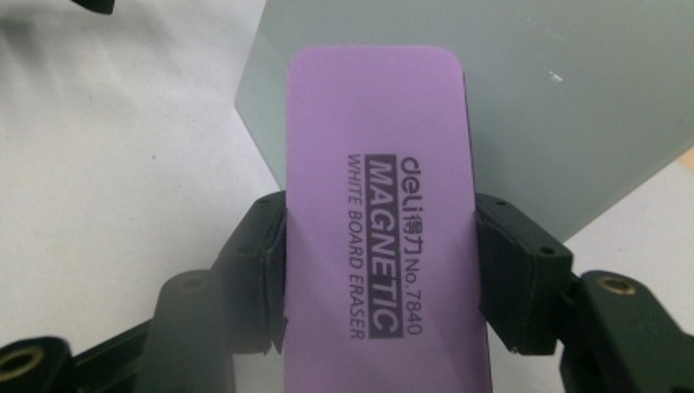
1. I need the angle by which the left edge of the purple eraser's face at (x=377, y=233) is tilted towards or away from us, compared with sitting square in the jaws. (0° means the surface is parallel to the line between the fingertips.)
away by 3°
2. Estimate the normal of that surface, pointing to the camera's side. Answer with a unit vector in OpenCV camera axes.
[-0.04, -0.13, -0.99]
